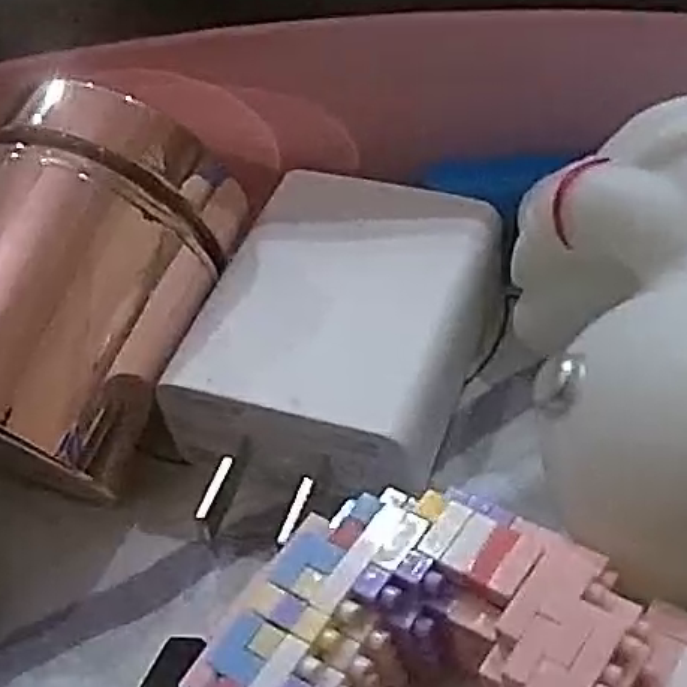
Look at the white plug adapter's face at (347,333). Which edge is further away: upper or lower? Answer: The upper edge.
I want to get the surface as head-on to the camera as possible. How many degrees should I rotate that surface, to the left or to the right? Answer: Turn it 4 degrees to the right.
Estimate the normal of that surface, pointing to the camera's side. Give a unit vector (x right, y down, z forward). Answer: [-0.06, -0.64, -0.76]
